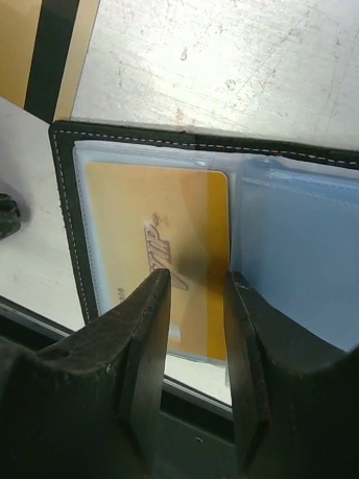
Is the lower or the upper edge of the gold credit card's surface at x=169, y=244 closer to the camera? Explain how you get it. Normal (right, down, forward): [-0.44, 0.46, -0.77]
Result: Upper.
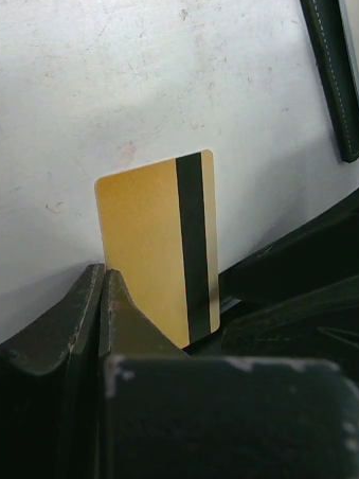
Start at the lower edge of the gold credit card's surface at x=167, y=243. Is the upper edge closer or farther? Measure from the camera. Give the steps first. Normal (right, down, forward): [0.63, 0.27, -0.73]
Result: Closer.
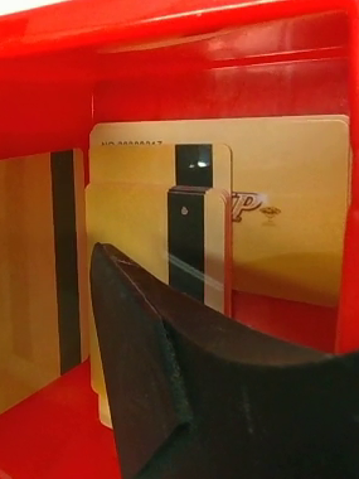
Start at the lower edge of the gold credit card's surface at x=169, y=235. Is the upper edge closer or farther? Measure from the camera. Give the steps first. Normal (right, down, forward): [-0.38, 0.17, -0.91]
Result: Closer.
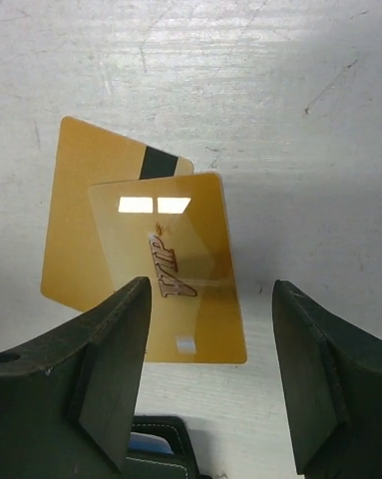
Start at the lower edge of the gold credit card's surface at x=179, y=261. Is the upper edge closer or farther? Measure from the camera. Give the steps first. Normal (right, down, forward): [-0.28, 0.38, -0.88]
Result: Closer.
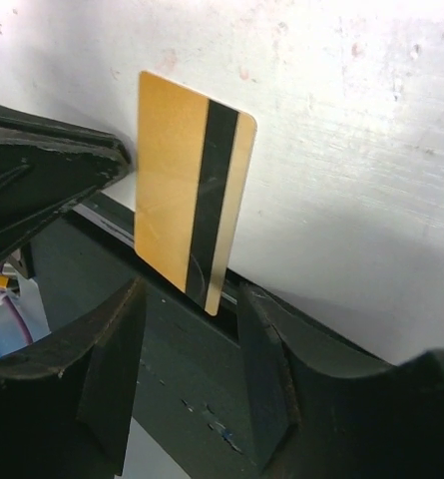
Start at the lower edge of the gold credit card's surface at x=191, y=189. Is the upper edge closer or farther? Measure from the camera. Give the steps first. Normal (right, down, forward): [-0.67, 0.37, -0.64]
Result: Closer.
